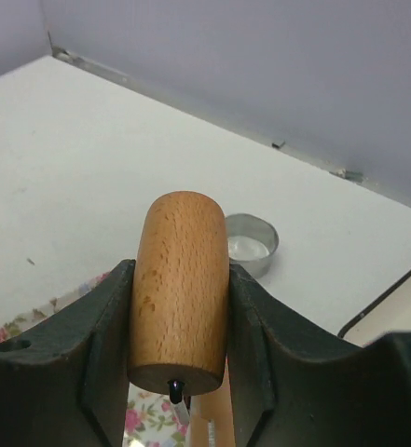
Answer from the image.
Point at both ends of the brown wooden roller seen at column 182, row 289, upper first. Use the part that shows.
column 189, row 192 and column 175, row 394

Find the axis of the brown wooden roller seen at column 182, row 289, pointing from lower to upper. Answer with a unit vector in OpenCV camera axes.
(0.02, -0.74, 0.67)

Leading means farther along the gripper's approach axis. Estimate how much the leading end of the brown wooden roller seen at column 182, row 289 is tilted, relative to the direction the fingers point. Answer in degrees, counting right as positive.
3

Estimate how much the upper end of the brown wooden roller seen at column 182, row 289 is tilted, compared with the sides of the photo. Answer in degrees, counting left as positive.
-4

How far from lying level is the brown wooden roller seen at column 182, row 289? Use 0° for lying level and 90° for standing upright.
2°.

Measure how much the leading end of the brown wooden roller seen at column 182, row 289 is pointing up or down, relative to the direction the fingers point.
Down by 2°.

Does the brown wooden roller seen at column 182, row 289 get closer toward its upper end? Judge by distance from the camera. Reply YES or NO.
NO

